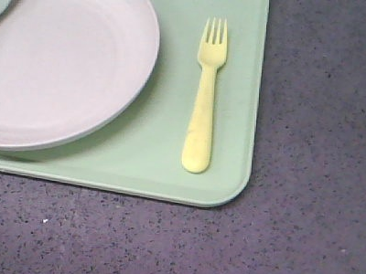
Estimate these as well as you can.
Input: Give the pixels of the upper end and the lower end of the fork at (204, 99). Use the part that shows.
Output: (217, 18) and (193, 172)
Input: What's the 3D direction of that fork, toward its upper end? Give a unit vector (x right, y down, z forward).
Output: [0.13, -0.78, 0.61]
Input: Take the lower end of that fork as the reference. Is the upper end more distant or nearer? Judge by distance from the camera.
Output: More distant.
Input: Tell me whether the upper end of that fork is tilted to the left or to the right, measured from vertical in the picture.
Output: To the right.
